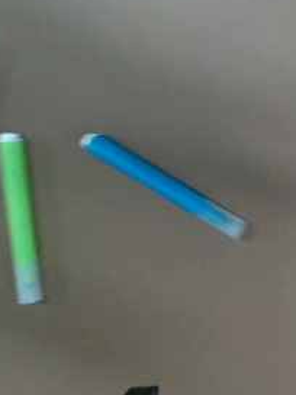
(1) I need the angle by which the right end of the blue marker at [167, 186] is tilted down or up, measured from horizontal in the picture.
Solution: 31° down
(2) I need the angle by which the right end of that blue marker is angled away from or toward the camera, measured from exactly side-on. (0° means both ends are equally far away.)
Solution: 13° toward
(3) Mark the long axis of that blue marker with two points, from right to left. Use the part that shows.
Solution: [243, 233] and [84, 135]
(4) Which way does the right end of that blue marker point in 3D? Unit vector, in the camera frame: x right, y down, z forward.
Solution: x=0.82, y=0.53, z=-0.23
